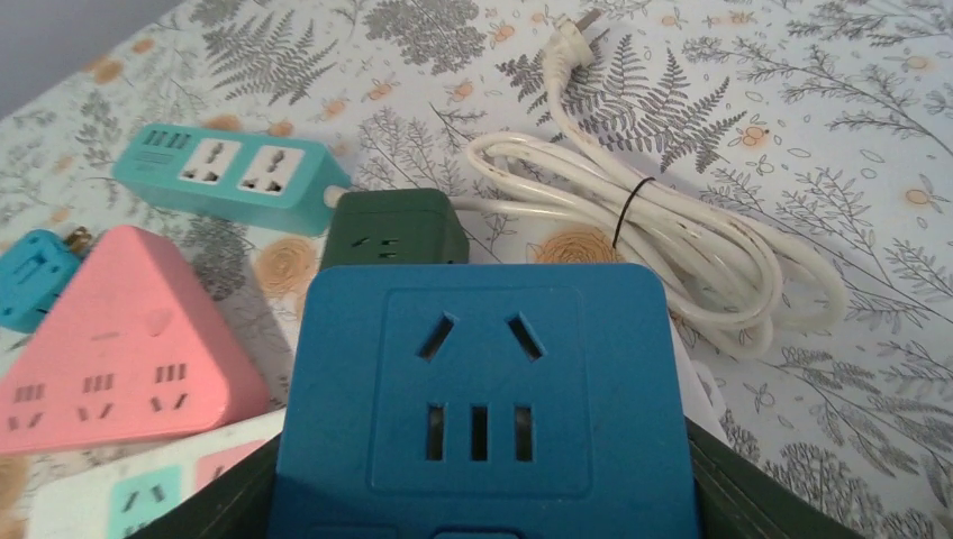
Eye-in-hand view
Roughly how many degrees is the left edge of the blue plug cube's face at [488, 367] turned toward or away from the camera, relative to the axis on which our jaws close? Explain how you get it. Normal (right, down, forward): x=-0.05, y=-0.41, z=-0.91
Line between the fingertips: x=1.00, y=-0.01, z=-0.04
Result: 1° away
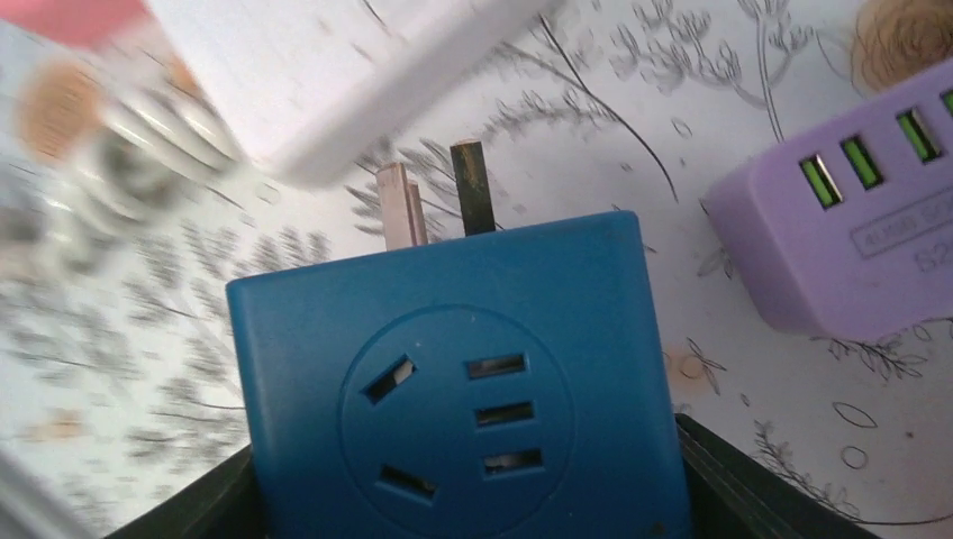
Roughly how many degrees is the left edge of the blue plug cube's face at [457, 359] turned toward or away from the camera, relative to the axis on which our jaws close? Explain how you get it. Normal (right, down, forward): x=-0.02, y=-0.03, z=-1.00
Line between the fingertips: x=1.00, y=-0.01, z=-0.04
Result: 1° toward
